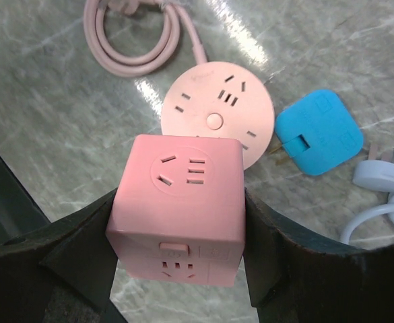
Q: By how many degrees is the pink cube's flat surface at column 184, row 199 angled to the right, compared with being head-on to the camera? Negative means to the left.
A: -5
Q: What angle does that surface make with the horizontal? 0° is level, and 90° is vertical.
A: 52 degrees
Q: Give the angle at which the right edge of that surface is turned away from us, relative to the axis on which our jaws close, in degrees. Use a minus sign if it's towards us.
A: -2
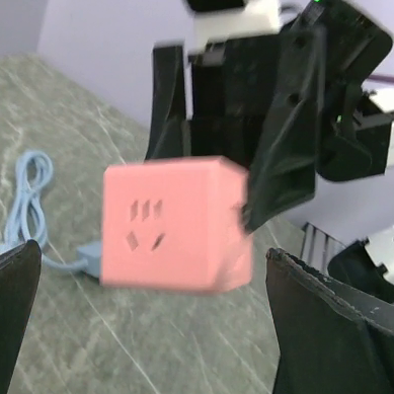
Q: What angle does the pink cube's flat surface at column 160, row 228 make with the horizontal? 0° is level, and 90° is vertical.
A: 70 degrees
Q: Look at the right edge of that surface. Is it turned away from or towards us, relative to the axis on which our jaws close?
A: towards
